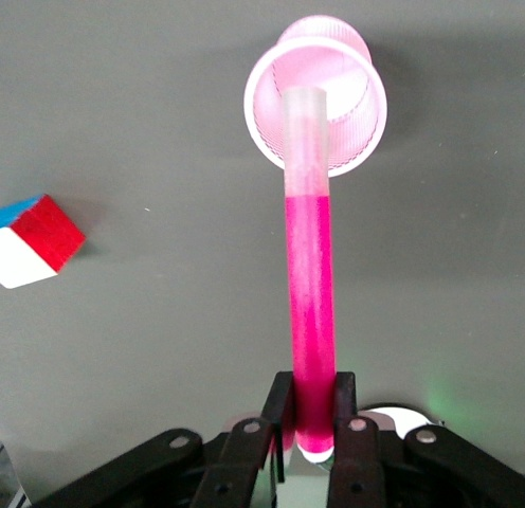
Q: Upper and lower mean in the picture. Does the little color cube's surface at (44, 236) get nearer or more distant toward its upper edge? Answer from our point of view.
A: more distant
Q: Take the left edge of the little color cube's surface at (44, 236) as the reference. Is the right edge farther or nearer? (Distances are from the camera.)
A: farther
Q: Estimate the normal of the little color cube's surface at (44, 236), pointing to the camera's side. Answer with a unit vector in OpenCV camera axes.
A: x=0.88, y=-0.24, z=-0.40
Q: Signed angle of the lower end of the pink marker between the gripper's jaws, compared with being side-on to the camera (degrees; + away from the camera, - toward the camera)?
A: 7
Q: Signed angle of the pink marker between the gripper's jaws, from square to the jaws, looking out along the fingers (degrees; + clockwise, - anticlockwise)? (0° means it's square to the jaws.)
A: -1
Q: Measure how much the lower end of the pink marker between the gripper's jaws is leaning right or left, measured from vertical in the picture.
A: 2° right
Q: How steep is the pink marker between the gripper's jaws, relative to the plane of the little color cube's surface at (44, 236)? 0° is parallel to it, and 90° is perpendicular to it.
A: 13°
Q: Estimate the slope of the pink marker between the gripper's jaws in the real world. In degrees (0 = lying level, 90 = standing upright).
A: 35°
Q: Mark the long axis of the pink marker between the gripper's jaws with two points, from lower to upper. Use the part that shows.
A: (318, 462) and (303, 87)
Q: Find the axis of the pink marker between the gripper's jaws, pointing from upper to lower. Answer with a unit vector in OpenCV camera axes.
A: x=0.05, y=1.00, z=0.05
